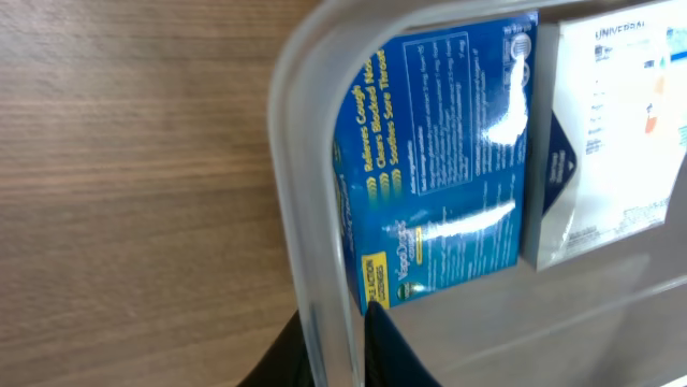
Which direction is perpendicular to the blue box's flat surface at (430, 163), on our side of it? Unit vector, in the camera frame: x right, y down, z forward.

x=0.28, y=0.31, z=-0.91

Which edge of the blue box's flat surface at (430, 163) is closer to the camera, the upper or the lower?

Upper

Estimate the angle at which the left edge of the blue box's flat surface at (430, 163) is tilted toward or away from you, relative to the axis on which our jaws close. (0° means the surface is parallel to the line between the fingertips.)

Toward by 17 degrees

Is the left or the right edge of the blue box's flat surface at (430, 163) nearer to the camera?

Left

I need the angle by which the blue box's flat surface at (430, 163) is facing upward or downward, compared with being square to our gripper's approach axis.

Up by 8 degrees

